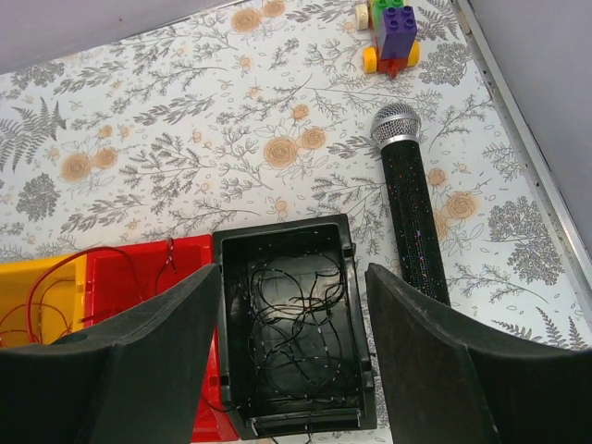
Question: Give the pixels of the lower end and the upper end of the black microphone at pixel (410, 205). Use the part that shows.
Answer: (429, 307) and (391, 104)

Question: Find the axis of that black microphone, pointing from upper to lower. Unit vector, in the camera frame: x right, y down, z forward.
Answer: [0.11, 0.97, -0.23]

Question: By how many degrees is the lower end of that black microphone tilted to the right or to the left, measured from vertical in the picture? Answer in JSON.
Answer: {"direction": "right", "degrees": 10}

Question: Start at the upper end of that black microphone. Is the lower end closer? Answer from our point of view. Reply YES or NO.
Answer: YES

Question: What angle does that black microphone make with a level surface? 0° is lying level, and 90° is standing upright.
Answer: 4°.

